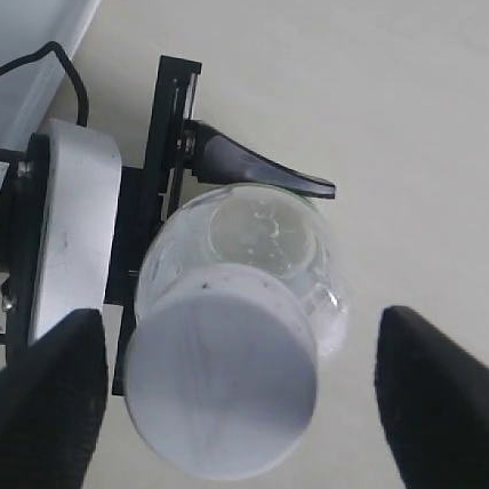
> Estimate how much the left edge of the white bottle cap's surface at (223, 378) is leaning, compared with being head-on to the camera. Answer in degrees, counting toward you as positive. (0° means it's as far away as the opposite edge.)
-5
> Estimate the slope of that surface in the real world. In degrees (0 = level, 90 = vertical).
1 degree
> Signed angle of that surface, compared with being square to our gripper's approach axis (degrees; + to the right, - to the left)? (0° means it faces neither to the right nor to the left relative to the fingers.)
-5
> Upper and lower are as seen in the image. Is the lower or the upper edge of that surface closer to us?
upper
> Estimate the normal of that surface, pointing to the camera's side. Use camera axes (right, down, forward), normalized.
x=-0.05, y=0.13, z=-0.99
